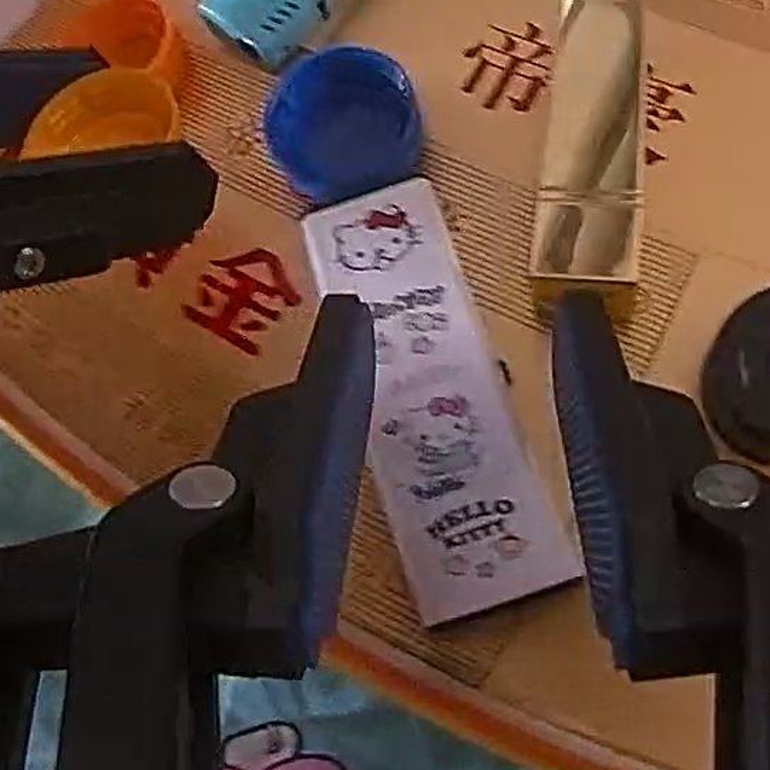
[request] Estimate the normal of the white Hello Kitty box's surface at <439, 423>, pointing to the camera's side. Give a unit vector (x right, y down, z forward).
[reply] x=-0.22, y=-0.30, z=-0.93
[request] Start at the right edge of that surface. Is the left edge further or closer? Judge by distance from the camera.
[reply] further
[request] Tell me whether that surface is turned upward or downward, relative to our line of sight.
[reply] upward
